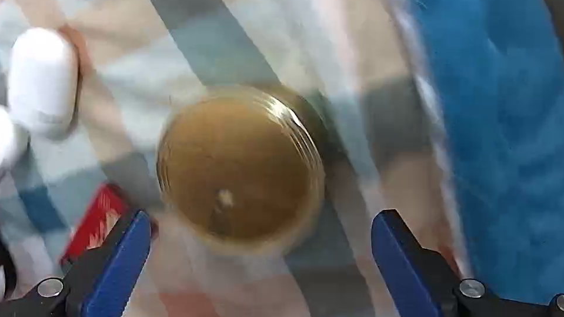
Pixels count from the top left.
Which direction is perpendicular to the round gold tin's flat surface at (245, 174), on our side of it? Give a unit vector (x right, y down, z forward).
x=-0.18, y=0.30, z=-0.94
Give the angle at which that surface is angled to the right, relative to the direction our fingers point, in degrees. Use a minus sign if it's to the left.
-14
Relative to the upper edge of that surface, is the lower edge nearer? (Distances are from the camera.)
no
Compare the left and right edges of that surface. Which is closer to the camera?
the right edge
